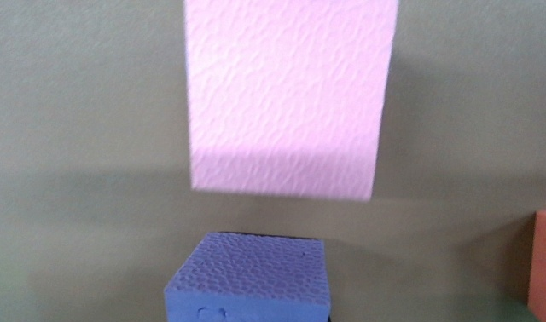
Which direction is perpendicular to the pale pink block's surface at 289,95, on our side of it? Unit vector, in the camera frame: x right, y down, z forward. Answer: [-0.06, 0.21, -0.98]
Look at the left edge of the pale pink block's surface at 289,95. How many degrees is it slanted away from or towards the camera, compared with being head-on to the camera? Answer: 1° away
